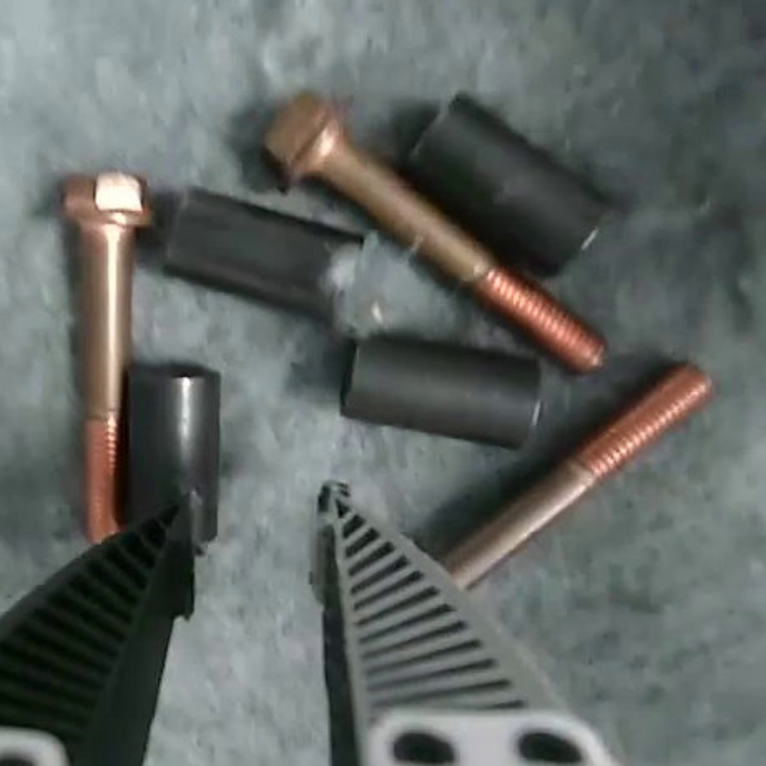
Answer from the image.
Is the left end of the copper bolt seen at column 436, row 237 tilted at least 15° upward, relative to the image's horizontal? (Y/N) Y
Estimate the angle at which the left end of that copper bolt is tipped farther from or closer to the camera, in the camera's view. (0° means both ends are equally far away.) Closer to the camera by 8°
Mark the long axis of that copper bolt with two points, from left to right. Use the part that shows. column 277, row 116 and column 602, row 363
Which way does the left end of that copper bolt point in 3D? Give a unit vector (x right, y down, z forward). x=-0.78, y=-0.60, z=-0.19
